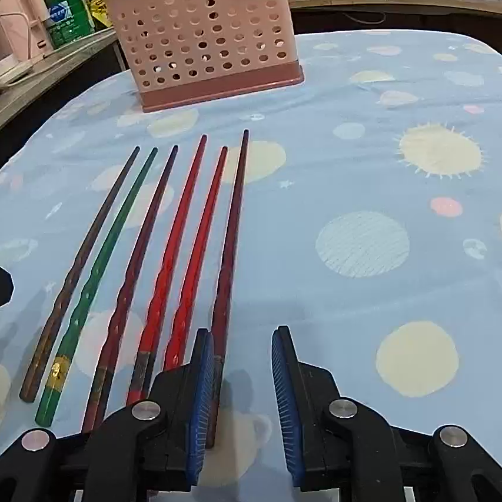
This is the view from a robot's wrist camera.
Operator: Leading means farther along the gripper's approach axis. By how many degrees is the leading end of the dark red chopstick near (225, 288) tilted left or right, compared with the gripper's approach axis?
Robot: right by 4 degrees
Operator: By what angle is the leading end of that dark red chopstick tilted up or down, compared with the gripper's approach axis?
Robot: up by 32 degrees
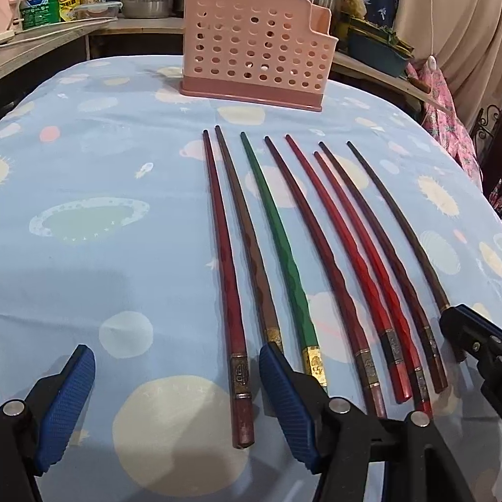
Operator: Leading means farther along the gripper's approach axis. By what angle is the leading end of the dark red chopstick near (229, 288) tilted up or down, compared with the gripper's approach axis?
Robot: up by 37 degrees
